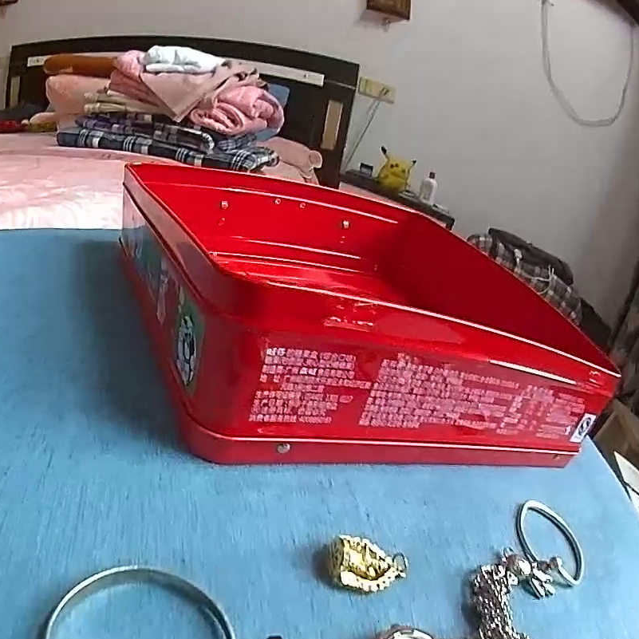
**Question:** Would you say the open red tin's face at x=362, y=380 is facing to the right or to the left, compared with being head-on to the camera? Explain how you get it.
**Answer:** Normal (right, down, forward): [0.40, 0.45, -0.80]
Result: right

